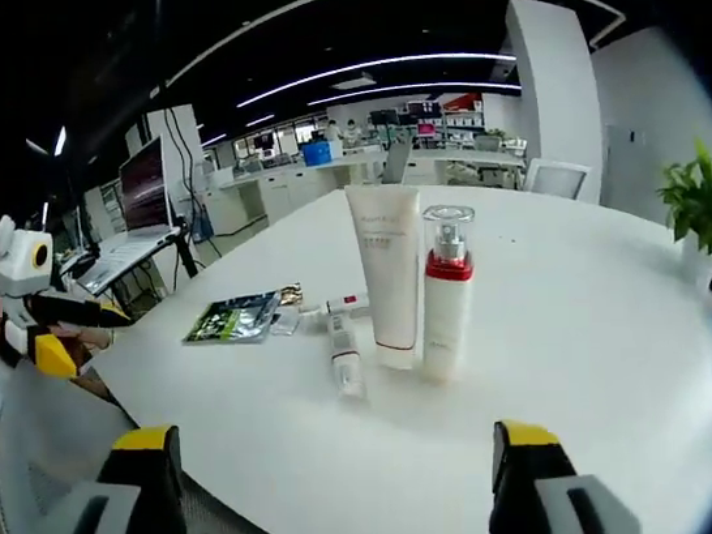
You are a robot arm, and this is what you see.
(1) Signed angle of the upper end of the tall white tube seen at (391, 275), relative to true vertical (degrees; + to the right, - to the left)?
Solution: 0
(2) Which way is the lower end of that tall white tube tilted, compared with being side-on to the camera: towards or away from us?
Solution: Away.
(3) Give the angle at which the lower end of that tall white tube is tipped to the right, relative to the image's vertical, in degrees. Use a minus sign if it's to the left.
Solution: 6
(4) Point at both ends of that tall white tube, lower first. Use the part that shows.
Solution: (398, 369) and (380, 182)
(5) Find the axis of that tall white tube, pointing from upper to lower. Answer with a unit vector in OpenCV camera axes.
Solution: (0.15, 0.91, 0.38)
